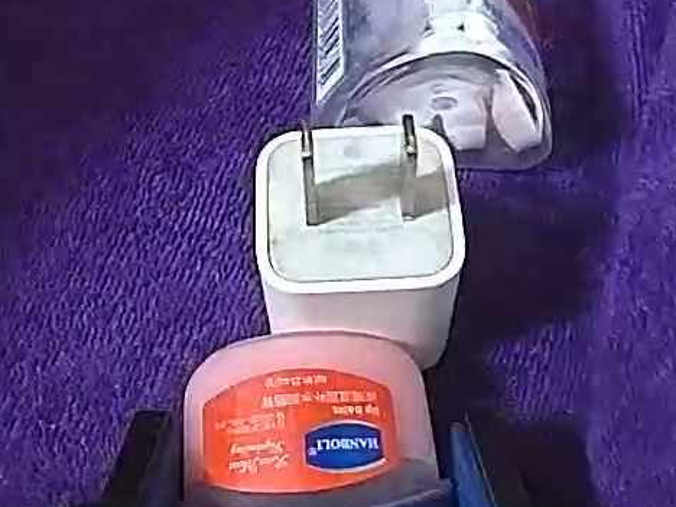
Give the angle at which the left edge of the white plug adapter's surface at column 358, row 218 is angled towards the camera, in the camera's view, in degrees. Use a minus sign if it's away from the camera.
-2
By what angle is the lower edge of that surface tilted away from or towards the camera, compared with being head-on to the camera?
23 degrees towards the camera
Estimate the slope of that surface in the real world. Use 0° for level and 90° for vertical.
4 degrees
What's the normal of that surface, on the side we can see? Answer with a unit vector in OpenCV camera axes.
[-0.05, -0.36, -0.93]
